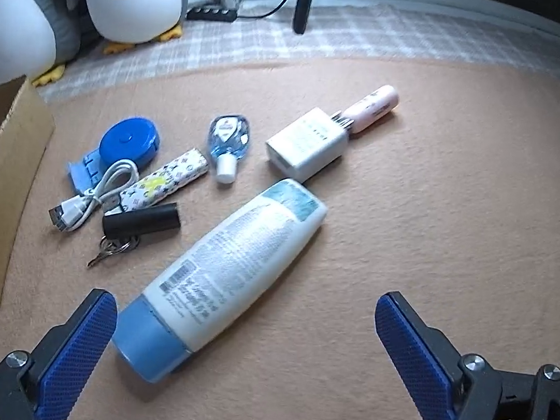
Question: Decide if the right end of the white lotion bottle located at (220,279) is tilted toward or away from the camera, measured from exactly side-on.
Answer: away from the camera

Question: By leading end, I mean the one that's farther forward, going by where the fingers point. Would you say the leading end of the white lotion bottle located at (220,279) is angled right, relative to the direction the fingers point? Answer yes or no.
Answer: yes

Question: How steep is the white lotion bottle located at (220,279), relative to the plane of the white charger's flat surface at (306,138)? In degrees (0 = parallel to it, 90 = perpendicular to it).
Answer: 10 degrees

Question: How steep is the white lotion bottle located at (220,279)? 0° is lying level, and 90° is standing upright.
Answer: 4 degrees

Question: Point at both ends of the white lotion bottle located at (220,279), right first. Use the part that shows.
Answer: (313,192) and (126,362)

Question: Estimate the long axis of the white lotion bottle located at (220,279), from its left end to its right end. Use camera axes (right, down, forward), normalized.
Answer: [0.66, -0.61, 0.43]

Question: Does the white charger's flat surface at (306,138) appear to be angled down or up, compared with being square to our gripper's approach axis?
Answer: up

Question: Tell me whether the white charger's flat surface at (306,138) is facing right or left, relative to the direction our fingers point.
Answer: left

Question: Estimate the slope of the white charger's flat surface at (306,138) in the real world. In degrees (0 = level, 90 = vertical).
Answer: 6 degrees

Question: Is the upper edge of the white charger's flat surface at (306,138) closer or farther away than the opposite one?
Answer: farther away

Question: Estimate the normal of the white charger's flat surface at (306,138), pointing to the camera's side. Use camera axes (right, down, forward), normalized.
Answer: [-0.10, -0.45, -0.89]

